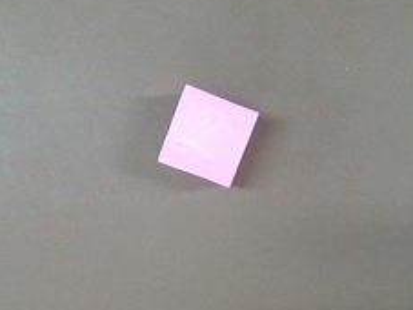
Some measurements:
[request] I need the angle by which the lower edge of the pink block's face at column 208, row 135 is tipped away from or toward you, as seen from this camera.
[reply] 2° toward.
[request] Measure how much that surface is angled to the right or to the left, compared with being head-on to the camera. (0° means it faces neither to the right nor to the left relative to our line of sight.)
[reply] 1° right.
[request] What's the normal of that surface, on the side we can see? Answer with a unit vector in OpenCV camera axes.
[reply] [0.01, -0.01, -1.00]
